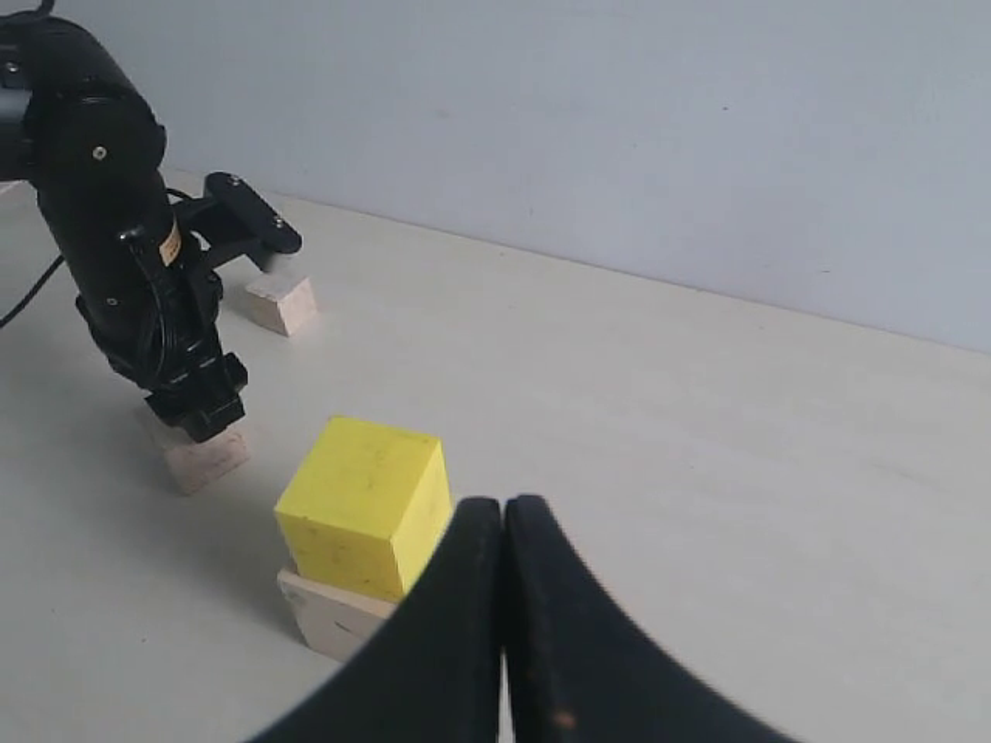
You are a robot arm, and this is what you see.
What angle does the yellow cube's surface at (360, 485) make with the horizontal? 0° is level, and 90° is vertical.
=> 2 degrees
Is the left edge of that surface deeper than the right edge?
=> yes
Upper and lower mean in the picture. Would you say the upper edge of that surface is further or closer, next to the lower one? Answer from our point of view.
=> further
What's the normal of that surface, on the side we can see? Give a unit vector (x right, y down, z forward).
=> x=-0.08, y=-0.68, z=-0.73
